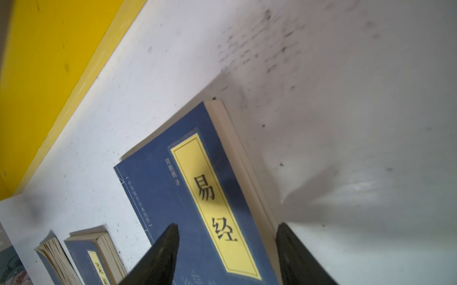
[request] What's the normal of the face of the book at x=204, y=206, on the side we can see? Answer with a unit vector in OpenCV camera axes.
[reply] [-0.47, 0.24, -0.85]
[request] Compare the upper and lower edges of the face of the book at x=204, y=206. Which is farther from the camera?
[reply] lower
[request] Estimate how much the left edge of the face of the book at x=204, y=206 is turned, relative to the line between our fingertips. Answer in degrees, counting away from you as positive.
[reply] 29
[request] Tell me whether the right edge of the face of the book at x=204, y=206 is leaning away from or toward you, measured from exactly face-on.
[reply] toward
